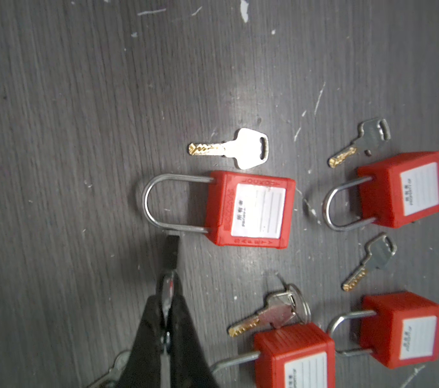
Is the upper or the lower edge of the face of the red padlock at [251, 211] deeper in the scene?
Lower

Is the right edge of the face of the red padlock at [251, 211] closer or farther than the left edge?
Farther

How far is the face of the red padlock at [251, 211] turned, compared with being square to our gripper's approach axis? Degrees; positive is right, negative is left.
10

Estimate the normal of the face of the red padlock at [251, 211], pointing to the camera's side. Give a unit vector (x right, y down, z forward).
[0.40, 0.11, -0.91]

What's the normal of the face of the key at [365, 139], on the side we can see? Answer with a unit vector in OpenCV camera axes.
[0.44, 0.12, -0.89]

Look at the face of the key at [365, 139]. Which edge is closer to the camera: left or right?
Left

